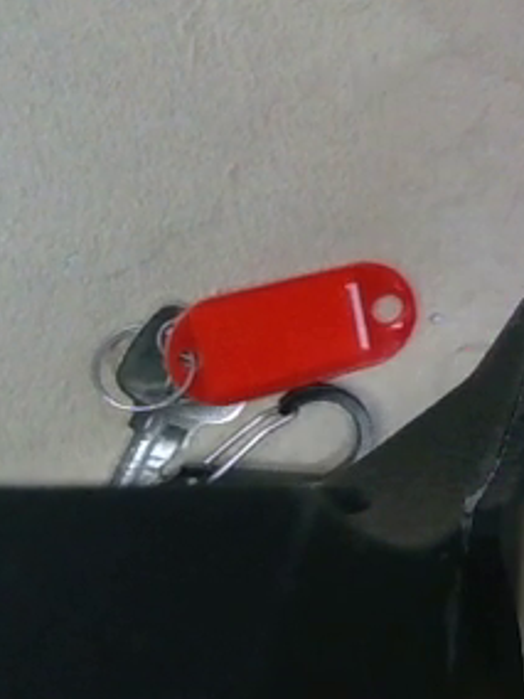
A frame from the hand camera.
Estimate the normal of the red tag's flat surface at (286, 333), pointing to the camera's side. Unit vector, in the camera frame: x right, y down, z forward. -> x=0.09, y=0.15, z=-0.98
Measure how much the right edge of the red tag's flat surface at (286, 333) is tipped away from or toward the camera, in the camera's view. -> 7° away.
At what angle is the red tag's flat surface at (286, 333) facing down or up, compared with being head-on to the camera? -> 8° down.
